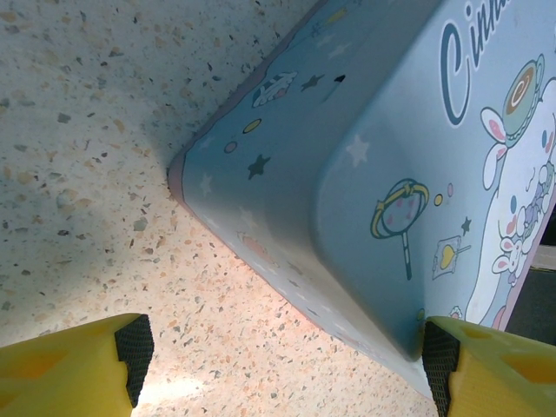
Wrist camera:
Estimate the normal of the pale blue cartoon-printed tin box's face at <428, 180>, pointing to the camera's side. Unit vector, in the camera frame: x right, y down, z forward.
x=0.60, y=0.17, z=-0.78
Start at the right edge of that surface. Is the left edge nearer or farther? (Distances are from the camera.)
Nearer.
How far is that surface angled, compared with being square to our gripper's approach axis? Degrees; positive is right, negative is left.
39
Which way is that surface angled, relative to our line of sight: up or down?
Down.
